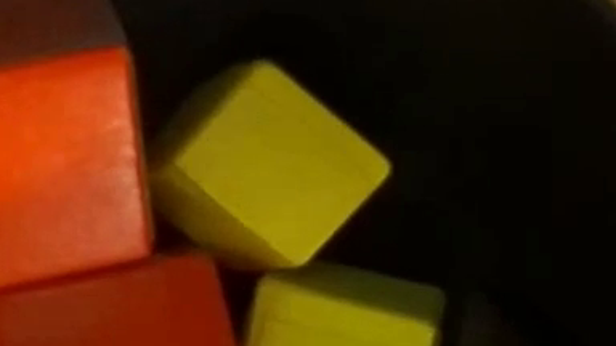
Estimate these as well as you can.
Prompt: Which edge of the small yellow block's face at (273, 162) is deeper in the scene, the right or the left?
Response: the right edge

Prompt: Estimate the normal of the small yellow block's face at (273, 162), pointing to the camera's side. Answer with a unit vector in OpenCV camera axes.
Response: [0.28, 0.24, -0.93]

